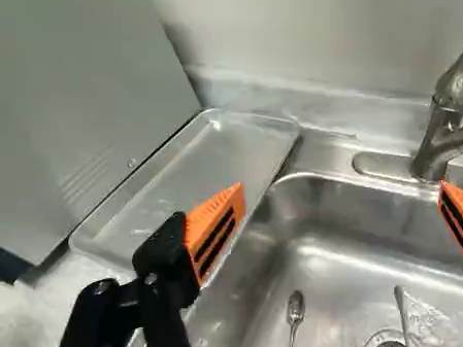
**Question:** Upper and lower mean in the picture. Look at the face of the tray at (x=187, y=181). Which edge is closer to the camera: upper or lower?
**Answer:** the lower edge

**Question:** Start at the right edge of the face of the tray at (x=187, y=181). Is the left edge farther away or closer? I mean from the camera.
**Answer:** farther away

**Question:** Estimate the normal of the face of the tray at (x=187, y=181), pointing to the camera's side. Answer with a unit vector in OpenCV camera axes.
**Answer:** (-0.30, -0.63, -0.71)

